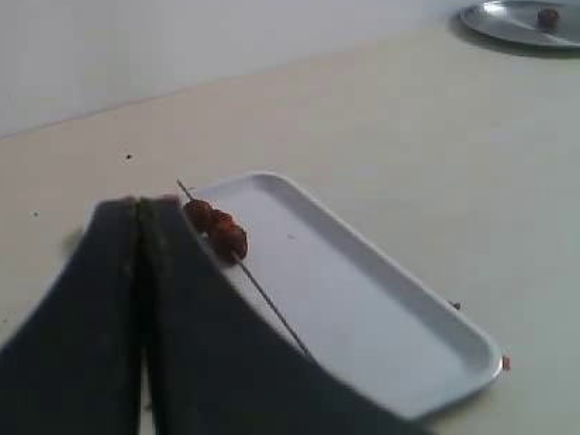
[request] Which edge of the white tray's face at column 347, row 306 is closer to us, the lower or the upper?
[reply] Lower
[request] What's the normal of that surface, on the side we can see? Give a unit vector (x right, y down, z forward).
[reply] x=0.05, y=-0.83, z=-0.55
